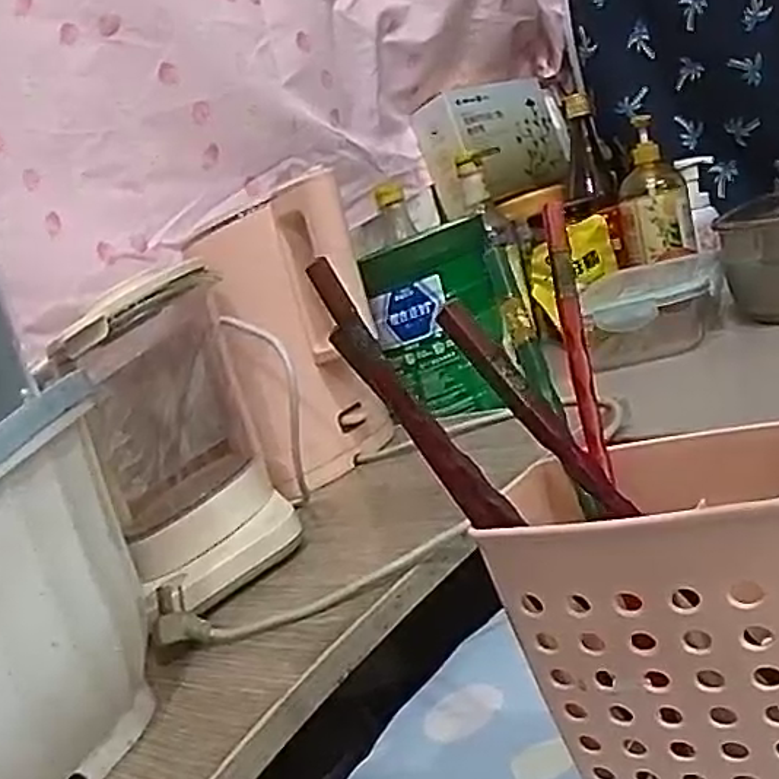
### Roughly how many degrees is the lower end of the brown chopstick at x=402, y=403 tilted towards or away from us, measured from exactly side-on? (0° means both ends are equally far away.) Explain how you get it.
Ends: lower x=507, y=538; upper x=306, y=266
Axis, upper to lower (right, down, forward): (0.63, 0.77, 0.08)
Result: 6° away from us

